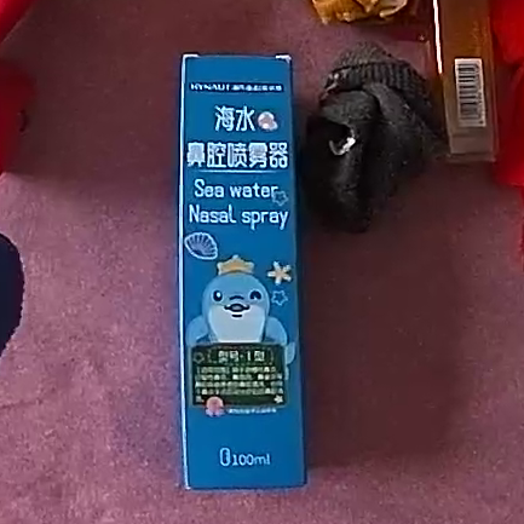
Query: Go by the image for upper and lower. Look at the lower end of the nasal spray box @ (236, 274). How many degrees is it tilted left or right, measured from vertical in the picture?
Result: right by 1 degree
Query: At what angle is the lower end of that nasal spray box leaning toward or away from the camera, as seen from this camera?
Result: toward the camera by 5 degrees
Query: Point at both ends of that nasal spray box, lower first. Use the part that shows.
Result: (242, 489) and (236, 55)
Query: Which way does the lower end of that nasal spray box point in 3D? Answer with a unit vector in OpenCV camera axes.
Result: [0.01, 0.99, -0.10]
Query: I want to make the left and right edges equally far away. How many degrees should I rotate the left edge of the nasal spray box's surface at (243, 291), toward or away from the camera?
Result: turn it away from the camera by 2 degrees
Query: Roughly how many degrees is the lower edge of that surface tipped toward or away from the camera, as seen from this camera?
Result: toward the camera by 4 degrees
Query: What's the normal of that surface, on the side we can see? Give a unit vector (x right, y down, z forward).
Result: [0.06, -0.10, -0.99]
